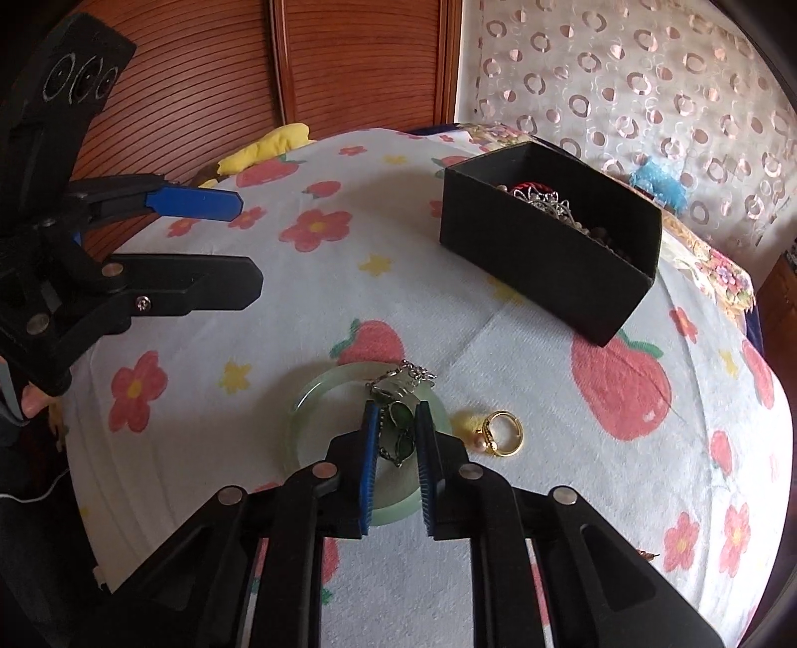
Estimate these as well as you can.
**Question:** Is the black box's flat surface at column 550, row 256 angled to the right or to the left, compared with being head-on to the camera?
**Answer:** left

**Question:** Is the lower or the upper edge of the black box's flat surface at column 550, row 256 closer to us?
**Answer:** upper

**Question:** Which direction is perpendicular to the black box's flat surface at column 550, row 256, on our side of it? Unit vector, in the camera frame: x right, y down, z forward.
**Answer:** (-0.69, 0.57, -0.45)

